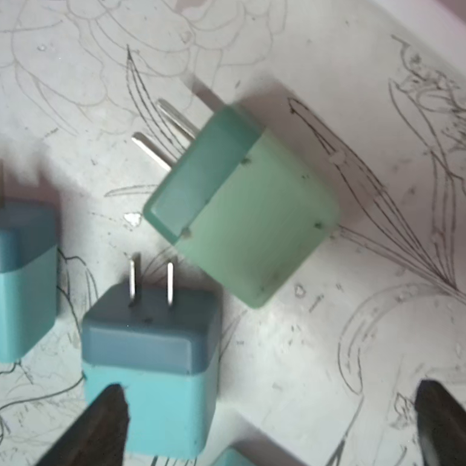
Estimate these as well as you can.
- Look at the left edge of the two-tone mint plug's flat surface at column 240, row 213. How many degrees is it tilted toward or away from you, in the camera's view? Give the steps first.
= Normal (right, down, forward): x=-0.15, y=0.32, z=-0.93
Result: 8 deg away from me
